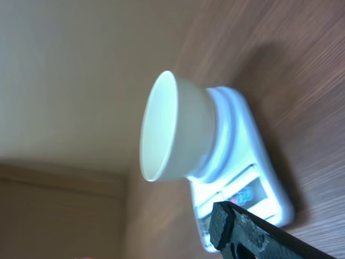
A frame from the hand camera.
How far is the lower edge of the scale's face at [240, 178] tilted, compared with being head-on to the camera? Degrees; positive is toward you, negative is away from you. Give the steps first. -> Normal (right, down, forward): [-0.92, -0.09, -0.38]
Result: 2
